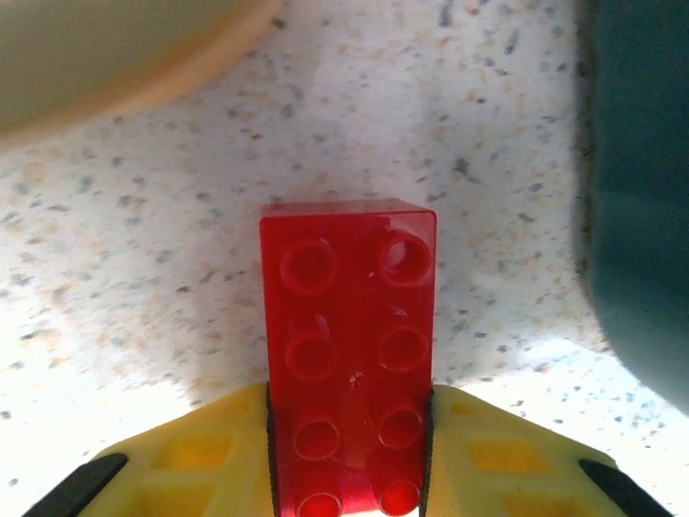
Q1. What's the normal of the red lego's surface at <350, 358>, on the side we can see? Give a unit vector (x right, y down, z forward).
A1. (0.11, 0.22, -0.97)

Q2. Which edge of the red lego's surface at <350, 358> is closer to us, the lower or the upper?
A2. Upper.

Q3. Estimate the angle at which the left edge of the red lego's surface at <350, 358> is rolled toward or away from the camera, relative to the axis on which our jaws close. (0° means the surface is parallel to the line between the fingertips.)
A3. 8° toward.

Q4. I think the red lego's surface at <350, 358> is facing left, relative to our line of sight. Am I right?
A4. No.

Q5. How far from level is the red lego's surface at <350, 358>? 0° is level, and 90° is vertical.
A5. 3°.

